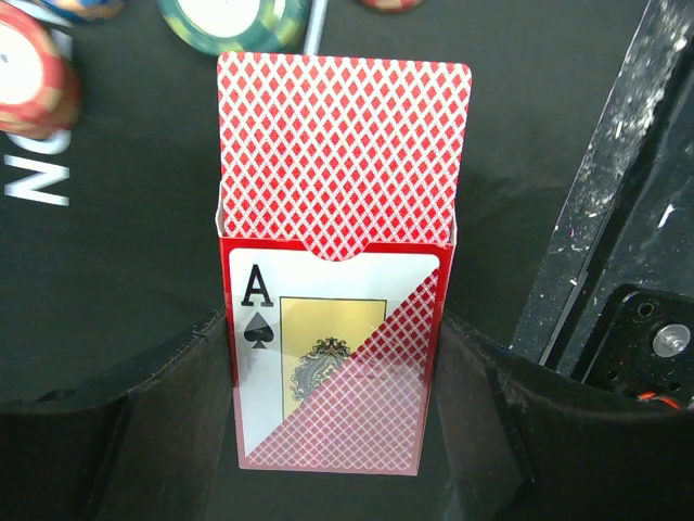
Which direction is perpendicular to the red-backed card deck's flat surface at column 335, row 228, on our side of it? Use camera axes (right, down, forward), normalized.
x=0.02, y=0.32, z=-0.95
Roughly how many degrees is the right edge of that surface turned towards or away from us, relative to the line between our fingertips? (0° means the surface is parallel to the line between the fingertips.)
0°
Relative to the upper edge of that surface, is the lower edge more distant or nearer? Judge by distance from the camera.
more distant
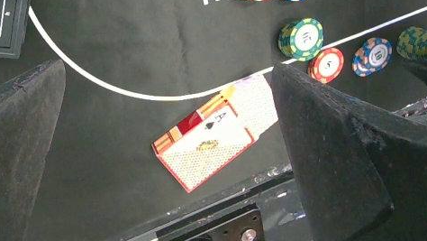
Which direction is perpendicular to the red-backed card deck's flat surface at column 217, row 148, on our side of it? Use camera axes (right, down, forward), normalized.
x=0.41, y=0.46, z=-0.79
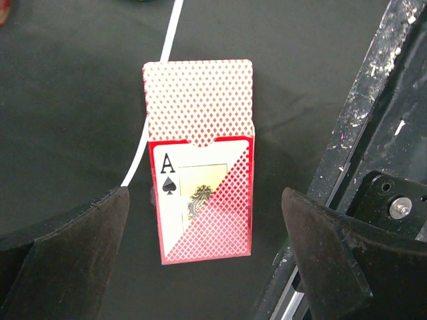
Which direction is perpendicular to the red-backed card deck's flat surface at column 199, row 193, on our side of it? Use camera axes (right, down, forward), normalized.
x=0.13, y=0.25, z=-0.96
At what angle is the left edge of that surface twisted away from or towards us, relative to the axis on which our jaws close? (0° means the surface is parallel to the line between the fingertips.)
towards by 6°
